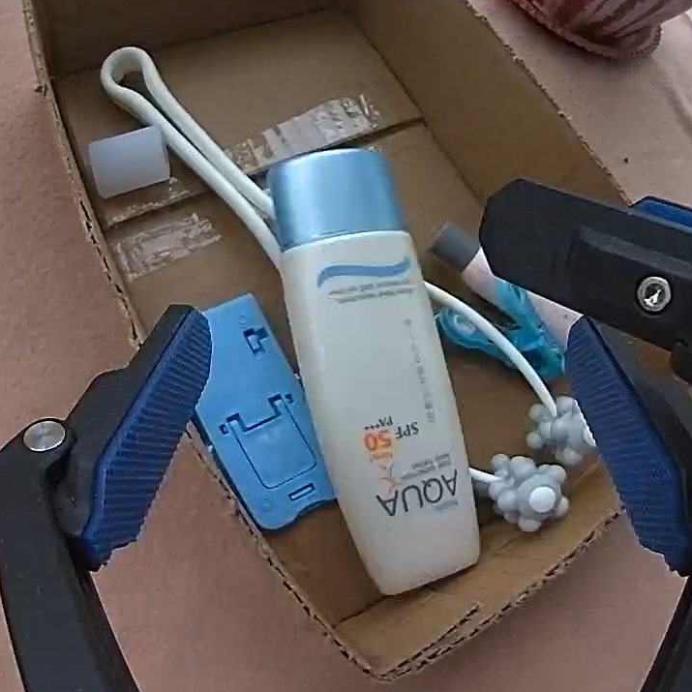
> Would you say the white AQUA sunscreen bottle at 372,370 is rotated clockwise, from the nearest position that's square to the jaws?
No.
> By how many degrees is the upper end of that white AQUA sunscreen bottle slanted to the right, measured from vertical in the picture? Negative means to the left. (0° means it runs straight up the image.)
-14
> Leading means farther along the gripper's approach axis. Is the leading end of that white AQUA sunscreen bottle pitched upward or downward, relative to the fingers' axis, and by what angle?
61° up.
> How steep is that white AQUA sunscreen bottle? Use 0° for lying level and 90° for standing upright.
16°.
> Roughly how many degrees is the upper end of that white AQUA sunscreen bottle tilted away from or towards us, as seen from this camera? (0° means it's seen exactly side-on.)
8° towards.
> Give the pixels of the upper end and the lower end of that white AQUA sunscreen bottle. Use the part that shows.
321,151 and 429,584
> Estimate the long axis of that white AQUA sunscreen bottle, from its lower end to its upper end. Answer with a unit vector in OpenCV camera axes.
[-0.23, -0.97, -0.07]
